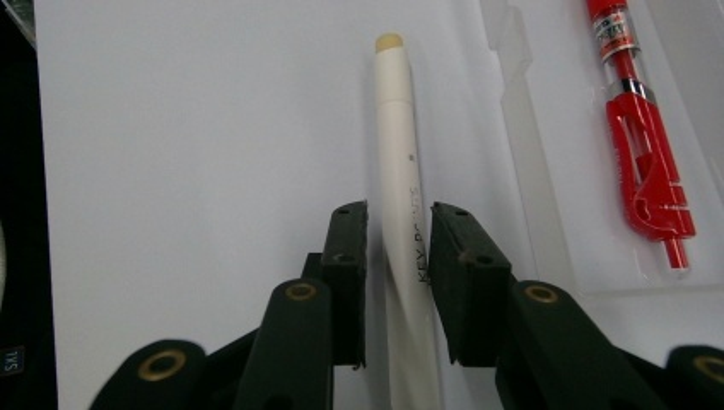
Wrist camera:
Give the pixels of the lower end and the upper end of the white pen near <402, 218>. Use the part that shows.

<416, 409> and <388, 34>

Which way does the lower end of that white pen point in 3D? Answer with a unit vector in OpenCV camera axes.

(0.04, 0.96, -0.29)

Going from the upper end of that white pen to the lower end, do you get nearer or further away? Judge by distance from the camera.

Nearer

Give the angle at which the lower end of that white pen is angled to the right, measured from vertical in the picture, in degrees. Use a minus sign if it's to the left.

4

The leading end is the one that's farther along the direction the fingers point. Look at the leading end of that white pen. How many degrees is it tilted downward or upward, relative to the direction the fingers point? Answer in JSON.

{"direction": "up", "degrees": 55}

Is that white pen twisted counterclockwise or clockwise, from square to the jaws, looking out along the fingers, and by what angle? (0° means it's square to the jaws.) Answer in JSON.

{"direction": "CCW", "degrees": 3}

